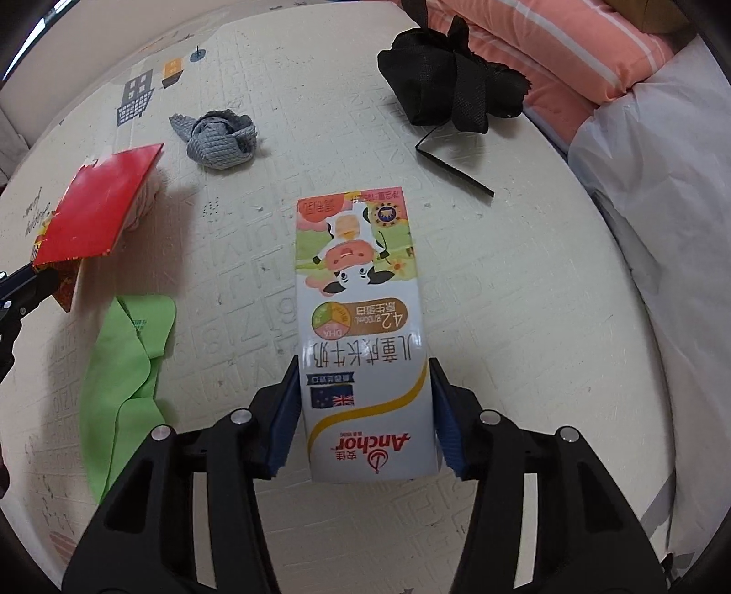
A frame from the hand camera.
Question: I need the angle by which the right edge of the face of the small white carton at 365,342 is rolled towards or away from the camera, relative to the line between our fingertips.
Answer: towards by 3°

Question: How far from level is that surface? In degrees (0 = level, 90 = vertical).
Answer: 6°

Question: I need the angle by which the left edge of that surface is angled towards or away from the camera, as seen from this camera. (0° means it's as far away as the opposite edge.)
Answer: away by 3°

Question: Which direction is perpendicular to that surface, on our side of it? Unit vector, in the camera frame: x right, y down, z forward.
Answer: (-0.05, -0.25, -0.97)

